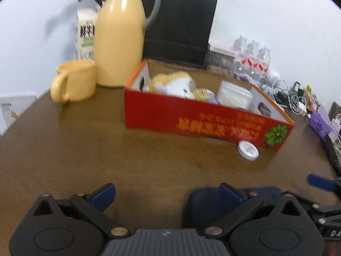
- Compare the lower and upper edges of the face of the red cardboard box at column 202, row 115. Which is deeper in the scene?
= lower
